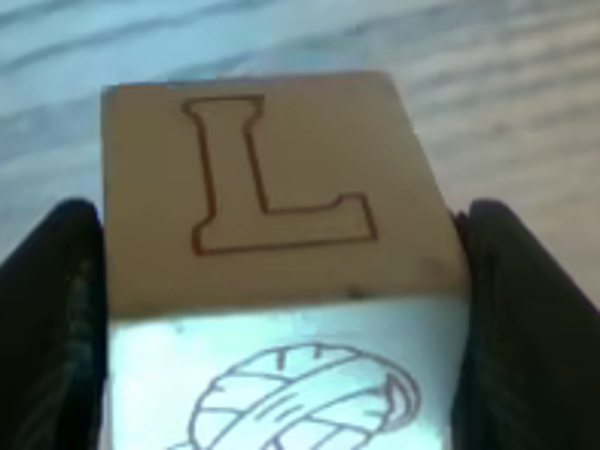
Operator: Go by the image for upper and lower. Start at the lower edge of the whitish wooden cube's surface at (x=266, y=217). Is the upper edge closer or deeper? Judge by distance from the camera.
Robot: Deeper.
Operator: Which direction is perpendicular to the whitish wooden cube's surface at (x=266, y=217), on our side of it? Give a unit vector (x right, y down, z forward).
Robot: [0.03, -0.64, -0.76]
